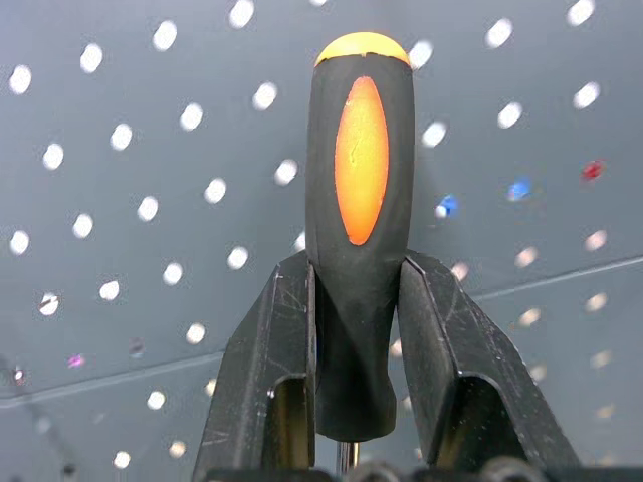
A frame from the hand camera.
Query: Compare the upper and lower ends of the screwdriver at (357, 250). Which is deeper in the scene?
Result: Lower.
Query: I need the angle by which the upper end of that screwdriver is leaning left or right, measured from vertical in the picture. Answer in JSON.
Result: {"direction": "right", "degrees": 2}
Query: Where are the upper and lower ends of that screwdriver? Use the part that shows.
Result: (363, 32) and (349, 471)
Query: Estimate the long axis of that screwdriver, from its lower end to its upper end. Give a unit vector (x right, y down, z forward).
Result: (0.02, -0.99, -0.16)
